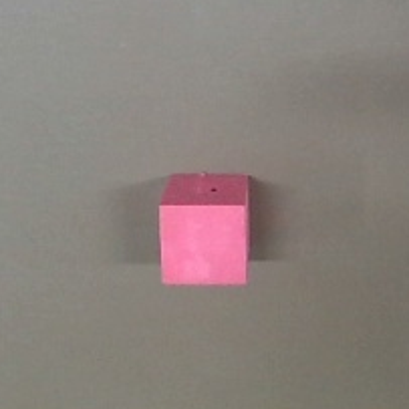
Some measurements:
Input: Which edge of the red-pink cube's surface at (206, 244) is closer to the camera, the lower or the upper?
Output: upper
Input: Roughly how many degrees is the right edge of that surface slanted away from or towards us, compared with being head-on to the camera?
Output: towards by 3°
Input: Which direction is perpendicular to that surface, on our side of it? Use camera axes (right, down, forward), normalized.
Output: [-0.05, 0.36, -0.93]
